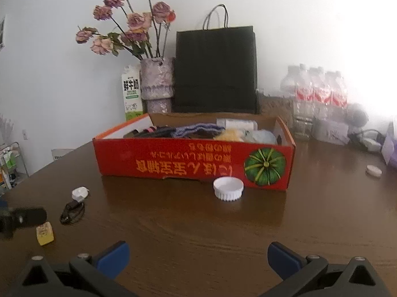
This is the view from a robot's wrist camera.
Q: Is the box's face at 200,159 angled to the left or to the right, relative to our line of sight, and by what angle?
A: 15 degrees left
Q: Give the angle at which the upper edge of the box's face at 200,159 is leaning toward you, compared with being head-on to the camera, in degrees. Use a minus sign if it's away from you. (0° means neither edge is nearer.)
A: 25
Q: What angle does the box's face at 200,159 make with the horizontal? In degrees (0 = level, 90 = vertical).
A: 88 degrees
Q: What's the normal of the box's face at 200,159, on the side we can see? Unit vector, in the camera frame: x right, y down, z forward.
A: (-0.24, 0.37, -0.90)
